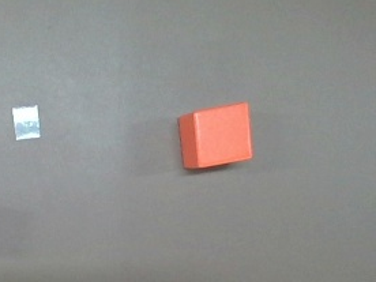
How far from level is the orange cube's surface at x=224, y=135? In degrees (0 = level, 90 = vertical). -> 4 deg
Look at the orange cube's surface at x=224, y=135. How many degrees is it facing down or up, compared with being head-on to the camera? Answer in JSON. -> {"direction": "none", "degrees": 0}
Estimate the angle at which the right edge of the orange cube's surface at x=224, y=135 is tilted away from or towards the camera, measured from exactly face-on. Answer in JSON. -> {"direction": "away", "degrees": 17}
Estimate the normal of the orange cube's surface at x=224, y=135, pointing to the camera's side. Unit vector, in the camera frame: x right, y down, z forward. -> [0.24, 0.01, -0.97]
